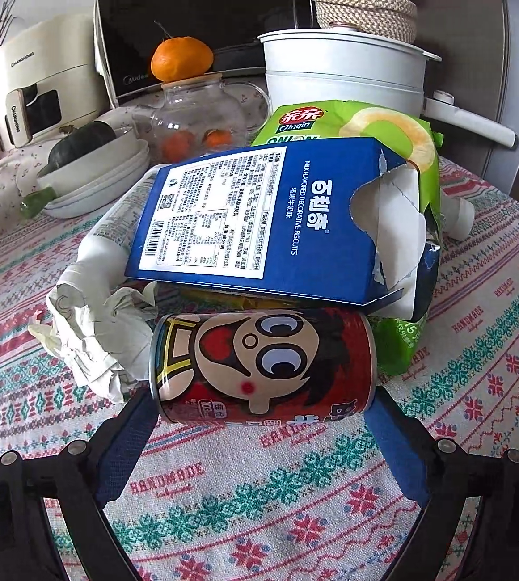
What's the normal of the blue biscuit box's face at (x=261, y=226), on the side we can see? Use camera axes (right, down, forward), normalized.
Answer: x=-0.44, y=-0.23, z=-0.87
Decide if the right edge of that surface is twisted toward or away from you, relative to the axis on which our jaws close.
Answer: Toward
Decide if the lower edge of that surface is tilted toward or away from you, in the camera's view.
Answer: Toward
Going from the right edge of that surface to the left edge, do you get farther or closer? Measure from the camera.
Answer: Farther
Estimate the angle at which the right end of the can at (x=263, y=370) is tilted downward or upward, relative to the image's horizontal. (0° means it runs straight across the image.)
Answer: 0 deg
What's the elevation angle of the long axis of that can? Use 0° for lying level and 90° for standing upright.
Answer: 2 deg
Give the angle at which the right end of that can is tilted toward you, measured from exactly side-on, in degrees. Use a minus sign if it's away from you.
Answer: 1
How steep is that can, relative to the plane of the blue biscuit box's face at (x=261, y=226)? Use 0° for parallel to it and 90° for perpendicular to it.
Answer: 25 deg
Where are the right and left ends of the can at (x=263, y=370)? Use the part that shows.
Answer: (x=376, y=366) and (x=149, y=367)
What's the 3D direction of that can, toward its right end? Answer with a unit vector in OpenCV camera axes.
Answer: x=1.00, y=-0.01, z=-0.02
